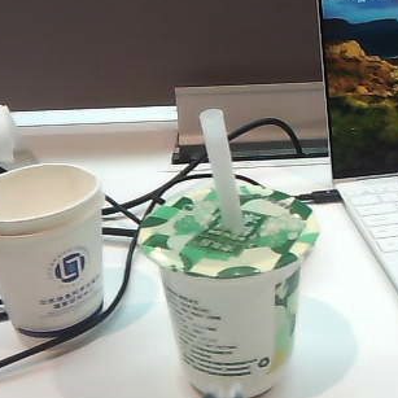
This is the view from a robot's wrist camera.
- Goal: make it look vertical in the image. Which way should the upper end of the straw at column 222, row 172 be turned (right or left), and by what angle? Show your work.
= Ends: upper column 210, row 109; lower column 234, row 234
Result: turn it 11° right
